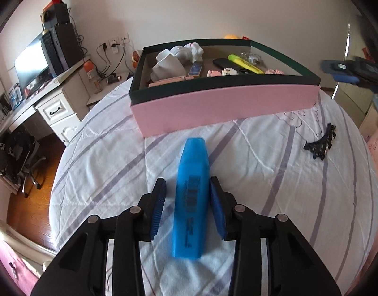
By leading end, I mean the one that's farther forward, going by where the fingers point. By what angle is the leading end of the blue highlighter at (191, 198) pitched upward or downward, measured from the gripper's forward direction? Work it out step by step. Ends: upper (195, 137); lower (186, 258)
Axis, lower to upper (right, down, forward): [0.08, -0.88, 0.47]
Fingers: [-0.03, -0.29, 0.96]
Result: Upward by 46 degrees.
